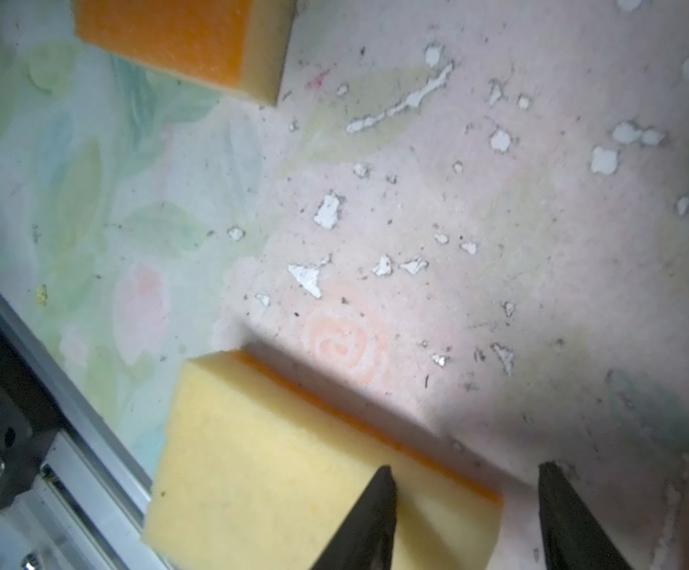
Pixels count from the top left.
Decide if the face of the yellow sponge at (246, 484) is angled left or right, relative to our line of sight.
Left
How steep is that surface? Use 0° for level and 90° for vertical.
2 degrees
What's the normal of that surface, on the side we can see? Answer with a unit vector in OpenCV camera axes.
[-0.54, 0.02, -0.84]
